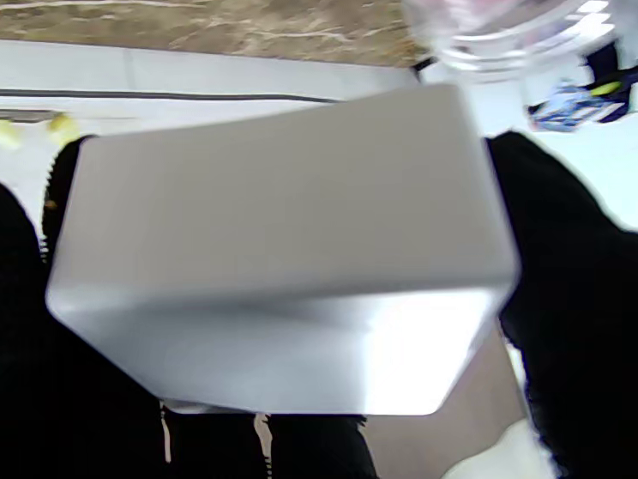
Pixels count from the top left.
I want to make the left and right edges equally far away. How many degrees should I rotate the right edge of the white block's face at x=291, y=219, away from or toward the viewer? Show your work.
Normal (right, down, forward): (0.01, -0.46, -0.89)
Result: Turn it 3 degrees away from the viewer.
